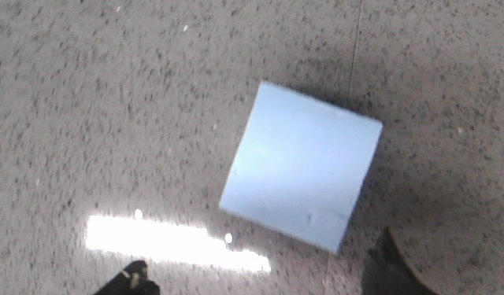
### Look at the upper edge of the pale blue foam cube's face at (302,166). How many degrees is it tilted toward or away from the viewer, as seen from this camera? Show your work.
Normal (right, down, forward): [-0.07, -0.10, -0.99]
Result: away from the viewer by 3°

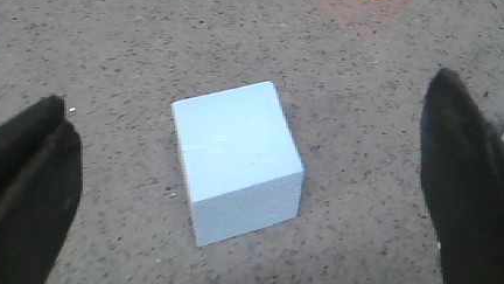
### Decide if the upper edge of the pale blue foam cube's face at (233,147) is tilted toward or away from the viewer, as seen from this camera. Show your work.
Normal (right, down, forward): [0.00, -0.49, -0.87]
Result: away from the viewer

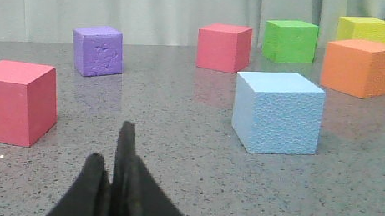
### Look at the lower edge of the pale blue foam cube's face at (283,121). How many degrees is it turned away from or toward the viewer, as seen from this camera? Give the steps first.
Normal (right, down, forward): [0.15, 0.36, -0.92]
Result: away from the viewer by 24°

